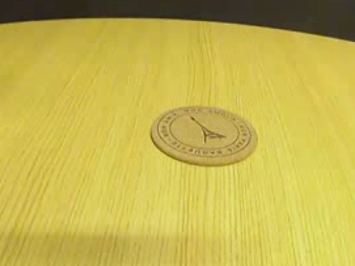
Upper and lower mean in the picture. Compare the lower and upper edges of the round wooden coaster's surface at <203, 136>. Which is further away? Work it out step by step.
Normal (right, down, forward): (0.03, -0.83, -0.56)
Result: upper
